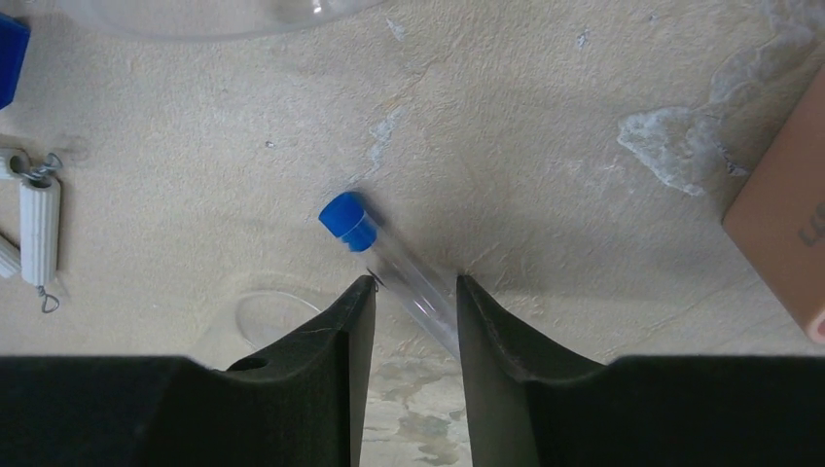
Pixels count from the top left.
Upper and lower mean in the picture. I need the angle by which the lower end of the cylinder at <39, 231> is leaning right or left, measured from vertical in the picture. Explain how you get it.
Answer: Ends: lower <36, 286>; upper <41, 176>
Result: left by 2 degrees
